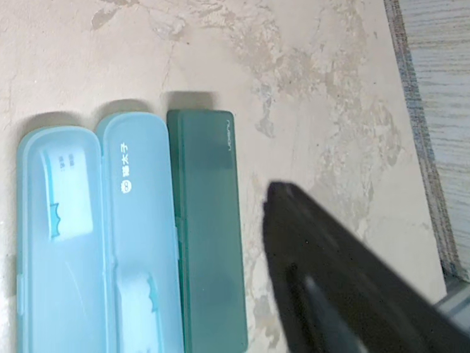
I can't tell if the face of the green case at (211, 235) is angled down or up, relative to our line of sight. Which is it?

down

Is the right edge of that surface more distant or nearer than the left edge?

more distant

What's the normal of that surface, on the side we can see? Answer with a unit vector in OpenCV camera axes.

x=0.74, y=0.13, z=-0.67

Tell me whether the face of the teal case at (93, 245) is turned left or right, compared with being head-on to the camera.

right

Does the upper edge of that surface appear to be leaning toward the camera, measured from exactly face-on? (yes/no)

yes

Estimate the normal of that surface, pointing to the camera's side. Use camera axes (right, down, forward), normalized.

x=0.74, y=0.11, z=-0.66

